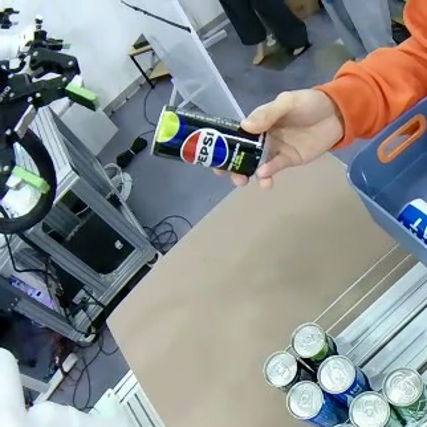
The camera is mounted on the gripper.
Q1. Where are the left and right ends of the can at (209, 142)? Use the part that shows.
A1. (156, 127) and (261, 159)

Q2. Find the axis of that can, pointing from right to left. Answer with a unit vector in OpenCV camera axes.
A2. (-0.95, -0.28, -0.12)

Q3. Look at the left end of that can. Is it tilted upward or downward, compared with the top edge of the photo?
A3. upward

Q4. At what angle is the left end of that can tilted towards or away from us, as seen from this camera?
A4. towards us by 4°

